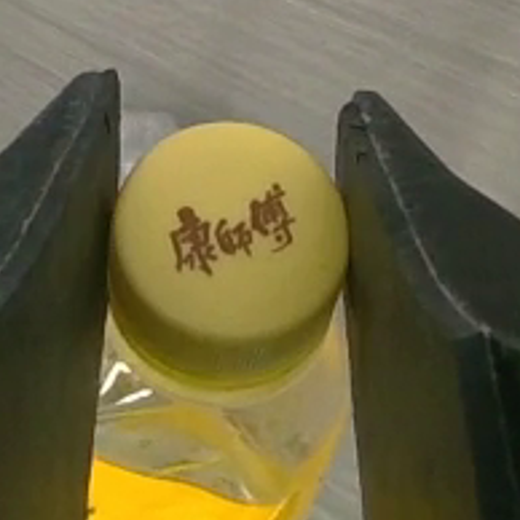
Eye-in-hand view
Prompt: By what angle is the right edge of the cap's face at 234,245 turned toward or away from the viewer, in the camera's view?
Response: 3° away from the viewer.

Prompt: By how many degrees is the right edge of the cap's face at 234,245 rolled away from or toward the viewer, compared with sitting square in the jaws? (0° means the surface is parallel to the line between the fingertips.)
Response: 4° away from the viewer.

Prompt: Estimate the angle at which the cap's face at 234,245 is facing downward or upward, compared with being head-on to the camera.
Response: 20° upward.

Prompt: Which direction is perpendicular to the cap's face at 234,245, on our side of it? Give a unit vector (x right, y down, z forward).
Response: x=0.08, y=-0.34, z=-0.94

